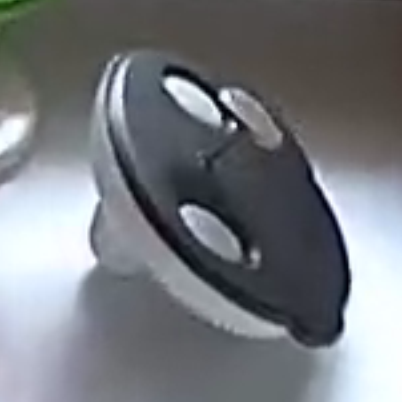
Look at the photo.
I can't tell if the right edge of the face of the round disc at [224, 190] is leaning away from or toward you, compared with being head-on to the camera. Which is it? Away.
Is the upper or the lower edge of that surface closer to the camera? Lower.
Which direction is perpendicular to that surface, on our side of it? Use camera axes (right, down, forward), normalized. [0.61, -0.62, -0.50]
